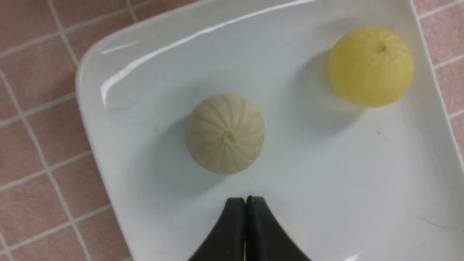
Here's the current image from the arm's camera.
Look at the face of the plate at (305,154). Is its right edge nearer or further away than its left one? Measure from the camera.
Further away.
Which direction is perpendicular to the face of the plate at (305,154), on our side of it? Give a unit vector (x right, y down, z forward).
x=0.13, y=0.03, z=-0.99
